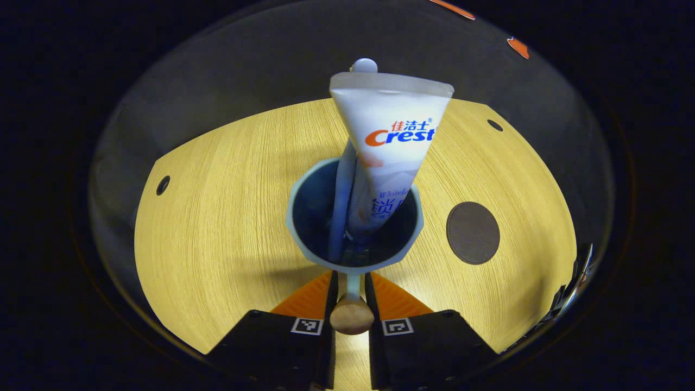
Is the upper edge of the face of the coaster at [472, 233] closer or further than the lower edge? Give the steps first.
Normal (right, down, forward): [-0.01, -0.41, -0.91]
Result: Further
